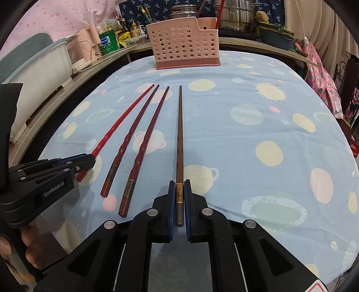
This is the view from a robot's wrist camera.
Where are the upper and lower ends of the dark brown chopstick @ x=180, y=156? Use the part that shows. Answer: x=180, y=85 and x=179, y=227
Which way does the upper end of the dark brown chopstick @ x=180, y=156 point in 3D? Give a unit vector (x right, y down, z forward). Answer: (0.01, -0.74, 0.68)
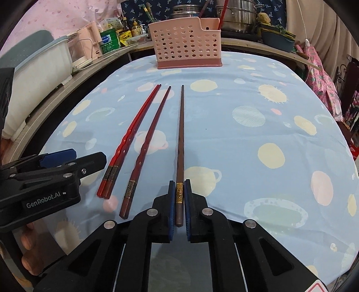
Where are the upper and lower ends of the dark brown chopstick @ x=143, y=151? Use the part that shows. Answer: x=170, y=86 and x=122, y=218
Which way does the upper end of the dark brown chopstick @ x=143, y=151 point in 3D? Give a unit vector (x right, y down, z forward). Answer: (0.15, -0.77, 0.63)
